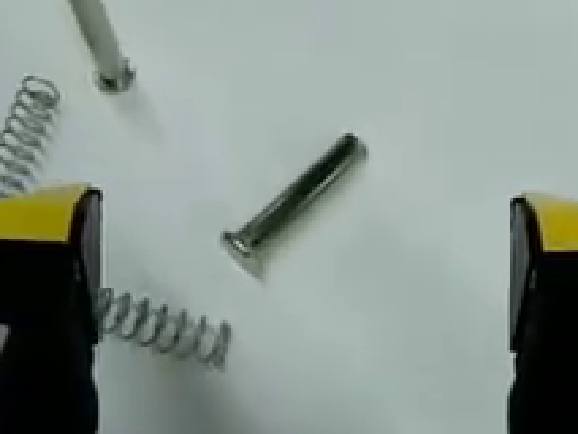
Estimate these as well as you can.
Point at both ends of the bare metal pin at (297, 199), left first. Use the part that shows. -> (233, 257) and (359, 139)
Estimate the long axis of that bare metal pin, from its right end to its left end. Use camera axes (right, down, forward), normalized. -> (-0.70, 0.68, -0.22)
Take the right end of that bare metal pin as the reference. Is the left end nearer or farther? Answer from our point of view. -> nearer
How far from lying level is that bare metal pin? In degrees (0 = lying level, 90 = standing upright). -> 2 deg
